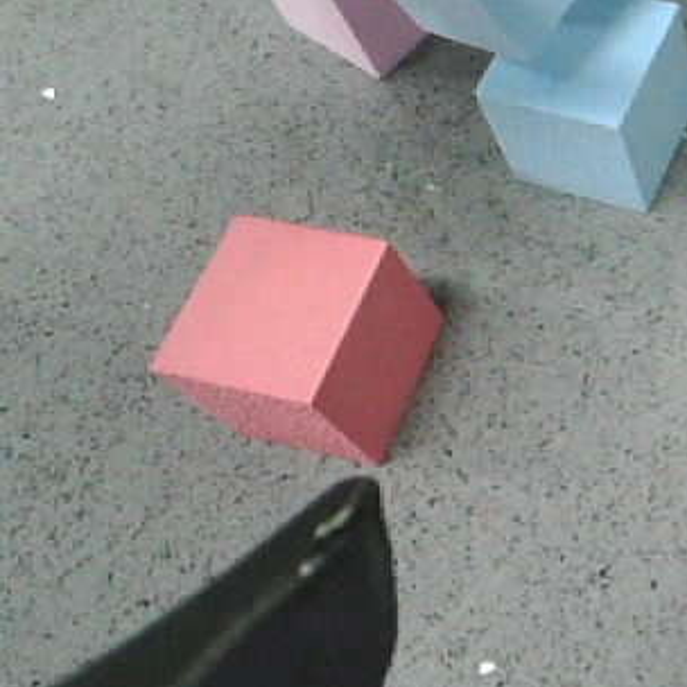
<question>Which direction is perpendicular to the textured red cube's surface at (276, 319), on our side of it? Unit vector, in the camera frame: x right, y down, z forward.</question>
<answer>x=-0.38, y=-0.43, z=-0.82</answer>
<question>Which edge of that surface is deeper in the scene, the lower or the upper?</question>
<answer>Upper.</answer>
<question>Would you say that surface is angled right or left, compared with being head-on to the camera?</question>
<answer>Left.</answer>
